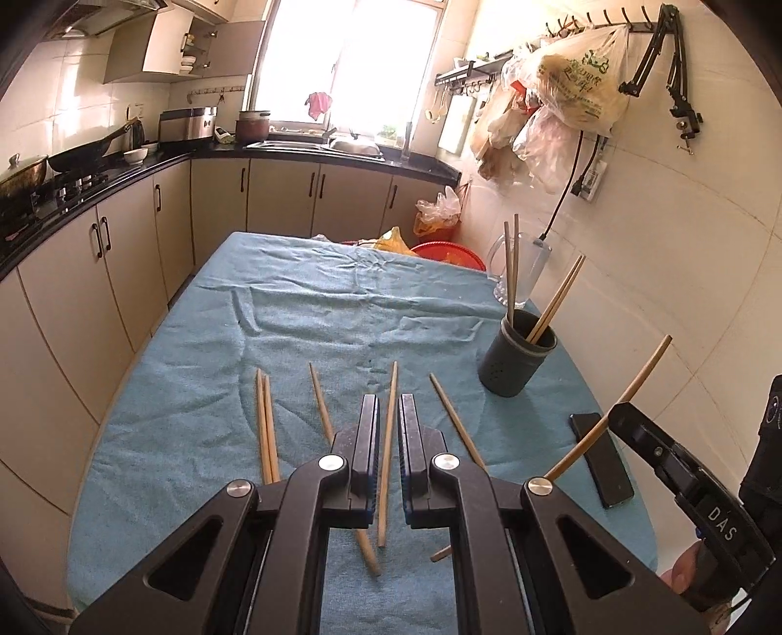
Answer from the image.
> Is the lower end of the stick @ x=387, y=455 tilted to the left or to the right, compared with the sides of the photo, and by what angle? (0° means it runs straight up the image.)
5 deg to the left
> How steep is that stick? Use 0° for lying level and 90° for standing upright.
0 deg
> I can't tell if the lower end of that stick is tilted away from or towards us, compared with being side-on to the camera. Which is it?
Towards us
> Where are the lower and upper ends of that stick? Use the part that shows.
x=379, y=547 and x=394, y=361
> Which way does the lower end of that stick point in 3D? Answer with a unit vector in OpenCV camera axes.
x=-0.06, y=0.58, z=-0.81
